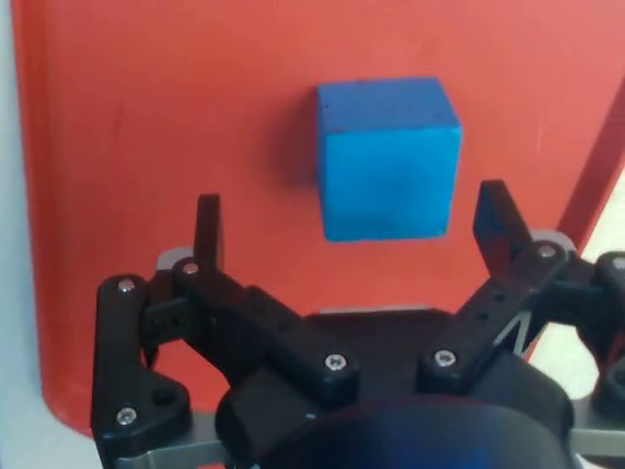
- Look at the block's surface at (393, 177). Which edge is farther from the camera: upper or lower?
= the lower edge
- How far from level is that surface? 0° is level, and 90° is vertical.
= 1°
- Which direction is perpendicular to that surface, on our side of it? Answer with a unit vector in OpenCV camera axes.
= (0.03, 0.54, -0.84)
